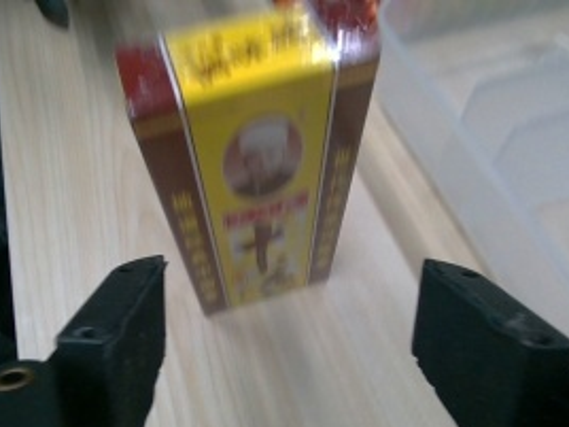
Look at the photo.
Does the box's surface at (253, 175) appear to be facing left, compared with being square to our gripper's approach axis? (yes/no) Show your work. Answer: Normal (right, down, forward): (0.34, 0.78, -0.53)
Fingers: (-0.08, -0.22, 0.97)
Result: No.
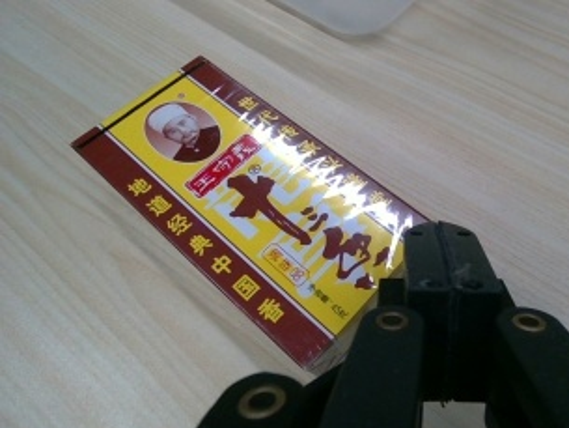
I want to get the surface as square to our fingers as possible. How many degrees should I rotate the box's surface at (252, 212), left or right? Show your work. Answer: Normal (right, down, forward): (-0.22, -0.44, -0.87)
Fingers: (0.25, -0.28, 0.93)
Result: Turn it 1° left.
